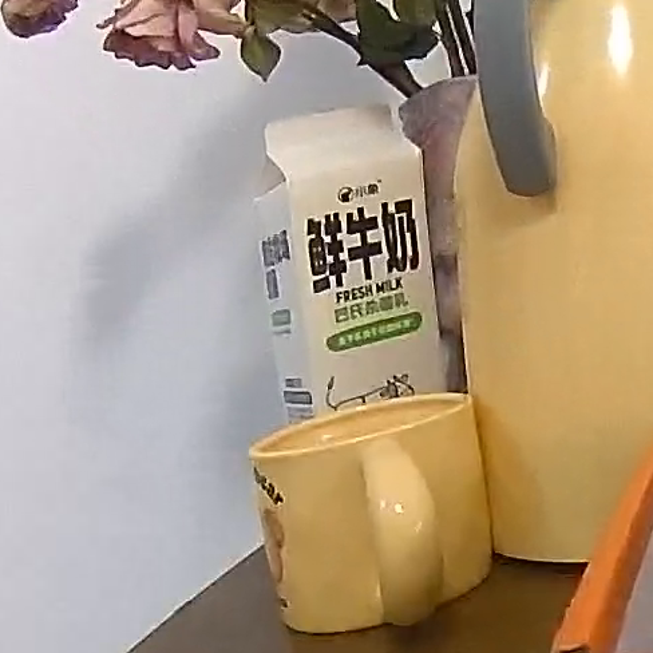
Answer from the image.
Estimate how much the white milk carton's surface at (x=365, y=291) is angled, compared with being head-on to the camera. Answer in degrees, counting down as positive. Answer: -4
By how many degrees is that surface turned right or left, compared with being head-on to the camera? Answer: 17 deg right
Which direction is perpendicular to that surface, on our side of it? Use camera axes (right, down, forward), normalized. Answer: (0.25, -0.04, -0.97)
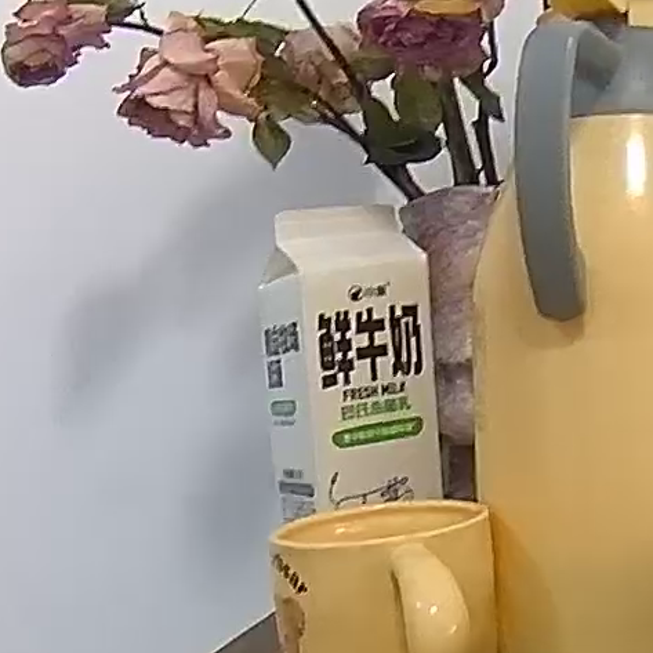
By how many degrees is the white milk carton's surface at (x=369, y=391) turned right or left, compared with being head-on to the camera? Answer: 22 deg right
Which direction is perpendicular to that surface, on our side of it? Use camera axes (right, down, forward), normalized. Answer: (0.34, -0.09, -0.94)
